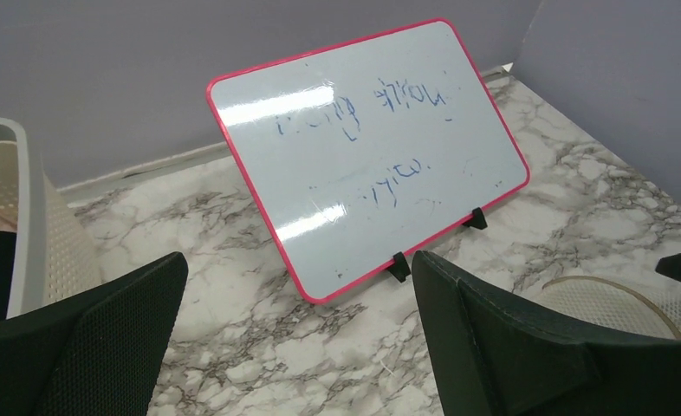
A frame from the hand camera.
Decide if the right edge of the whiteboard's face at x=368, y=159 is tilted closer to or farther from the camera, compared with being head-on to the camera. farther
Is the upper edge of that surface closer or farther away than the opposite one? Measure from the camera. farther away
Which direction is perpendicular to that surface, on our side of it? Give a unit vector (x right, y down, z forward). (0.38, -0.22, -0.90)
